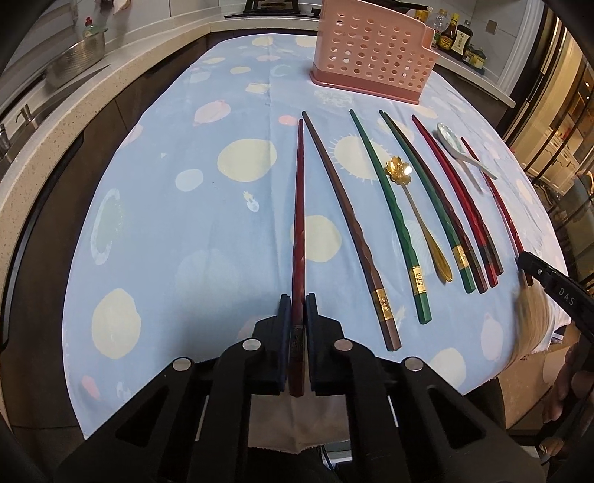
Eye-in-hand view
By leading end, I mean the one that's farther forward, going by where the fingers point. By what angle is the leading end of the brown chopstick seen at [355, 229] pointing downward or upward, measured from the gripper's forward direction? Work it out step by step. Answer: Ends: upper [303, 112]; lower [395, 351]
Axis, lower to upper (right, down, forward): x=-0.22, y=-0.87, z=0.44
Fingers: x=-0.01, y=-0.27, z=0.96
Result: upward by 47°
